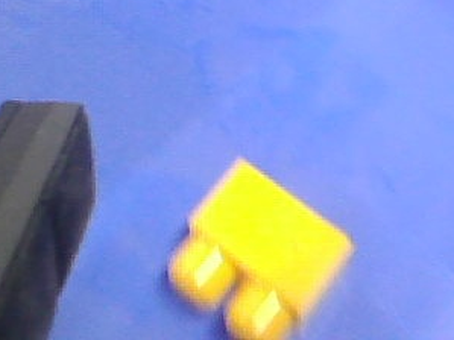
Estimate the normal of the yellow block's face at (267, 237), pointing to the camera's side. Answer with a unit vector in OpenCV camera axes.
(-0.03, -0.43, -0.90)

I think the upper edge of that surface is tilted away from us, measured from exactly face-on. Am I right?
Yep

